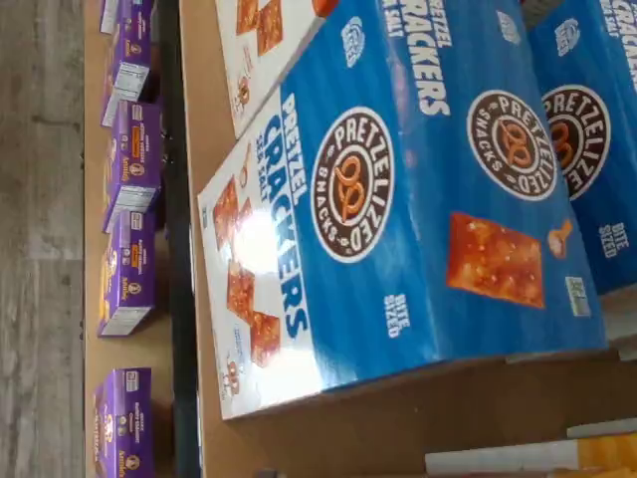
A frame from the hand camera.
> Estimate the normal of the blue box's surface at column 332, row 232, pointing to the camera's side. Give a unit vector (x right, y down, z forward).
x=-0.88, y=-0.04, z=-0.48
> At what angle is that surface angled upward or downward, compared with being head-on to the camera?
up by 5°
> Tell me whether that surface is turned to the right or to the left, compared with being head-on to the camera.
left
